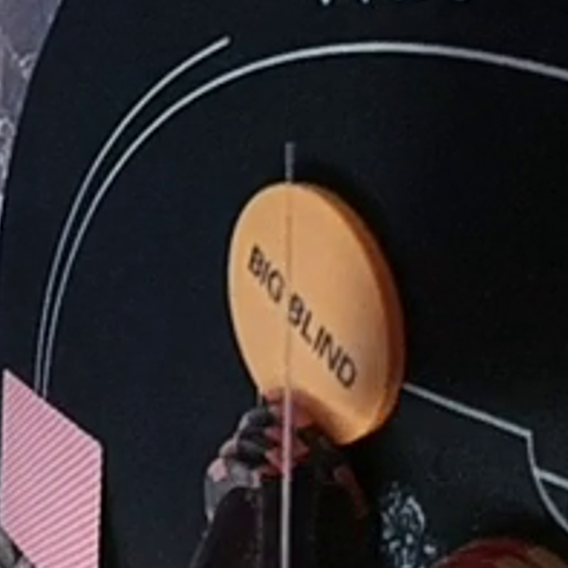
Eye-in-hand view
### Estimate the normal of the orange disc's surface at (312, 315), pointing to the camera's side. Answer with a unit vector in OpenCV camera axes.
(-0.82, 0.19, -0.55)

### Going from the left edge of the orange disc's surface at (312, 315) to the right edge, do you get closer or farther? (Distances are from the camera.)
Closer.

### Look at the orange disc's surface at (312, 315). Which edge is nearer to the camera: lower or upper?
The upper edge.

